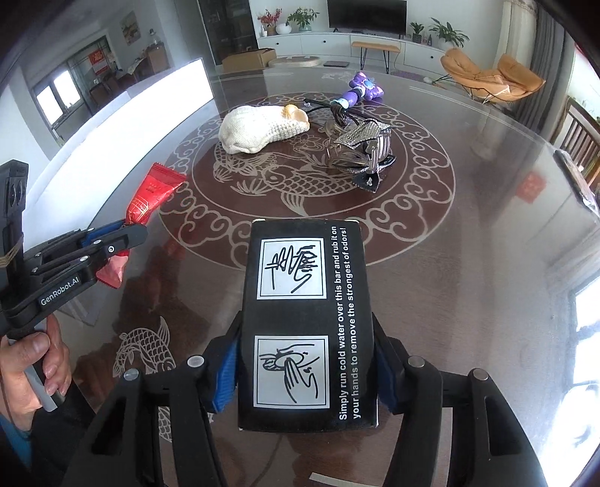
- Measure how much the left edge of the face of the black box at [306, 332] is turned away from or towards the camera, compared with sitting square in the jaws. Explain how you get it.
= Normal (right, down, forward): x=-0.02, y=-0.51, z=-0.86
Line between the fingertips: x=1.00, y=0.00, z=-0.02
Result: 1 degree away from the camera.
